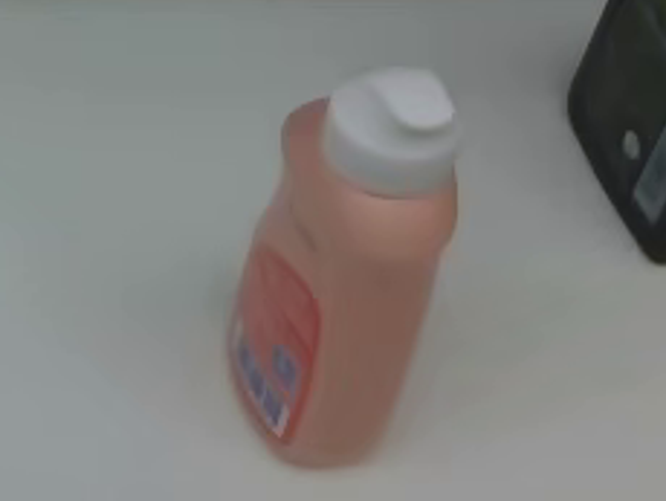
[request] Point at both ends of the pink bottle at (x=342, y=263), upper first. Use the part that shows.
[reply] (x=394, y=64) and (x=290, y=462)
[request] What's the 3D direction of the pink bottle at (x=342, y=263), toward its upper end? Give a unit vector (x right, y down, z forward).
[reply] x=0.18, y=-0.72, z=-0.68
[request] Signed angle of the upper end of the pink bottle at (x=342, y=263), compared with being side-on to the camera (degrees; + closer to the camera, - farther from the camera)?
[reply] 44
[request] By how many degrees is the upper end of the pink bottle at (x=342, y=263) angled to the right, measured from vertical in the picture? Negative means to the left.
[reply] 15
